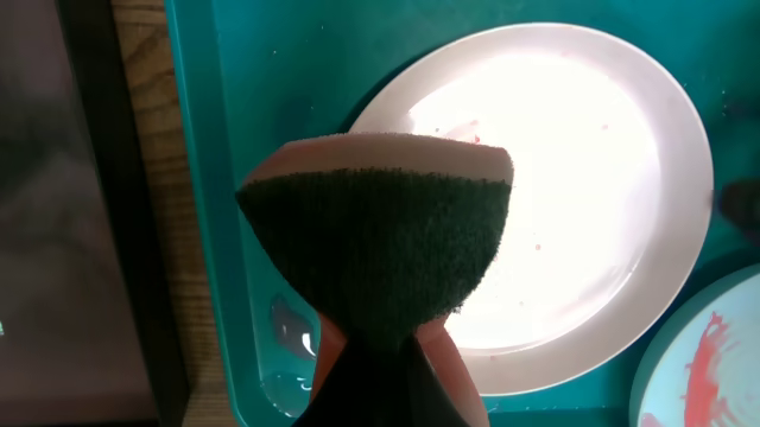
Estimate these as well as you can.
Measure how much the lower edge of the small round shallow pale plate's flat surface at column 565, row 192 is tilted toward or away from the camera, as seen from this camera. away from the camera by 19°
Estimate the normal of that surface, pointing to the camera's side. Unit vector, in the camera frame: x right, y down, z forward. (0.04, 0.33, -0.94)
